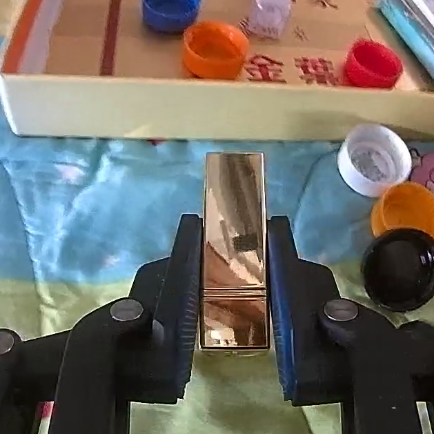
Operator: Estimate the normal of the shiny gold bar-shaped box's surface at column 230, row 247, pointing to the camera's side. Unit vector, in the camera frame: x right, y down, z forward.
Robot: (0.01, -0.36, -0.93)
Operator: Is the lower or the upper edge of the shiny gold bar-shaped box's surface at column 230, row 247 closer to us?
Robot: Lower.
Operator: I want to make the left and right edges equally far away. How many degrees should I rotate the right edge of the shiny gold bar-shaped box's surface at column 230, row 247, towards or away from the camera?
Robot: Turn it 2 degrees towards the camera.
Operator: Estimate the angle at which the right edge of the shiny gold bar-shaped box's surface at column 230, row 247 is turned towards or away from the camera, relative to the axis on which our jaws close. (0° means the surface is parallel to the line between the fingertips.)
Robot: 2 degrees away.
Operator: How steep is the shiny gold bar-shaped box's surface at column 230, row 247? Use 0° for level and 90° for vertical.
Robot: 11 degrees.
